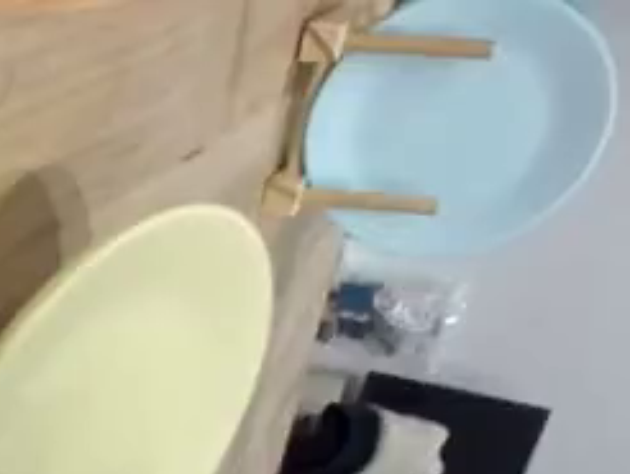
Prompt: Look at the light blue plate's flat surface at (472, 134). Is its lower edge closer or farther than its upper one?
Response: farther

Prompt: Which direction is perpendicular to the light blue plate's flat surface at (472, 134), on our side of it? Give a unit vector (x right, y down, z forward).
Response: [-0.02, 0.22, -0.98]

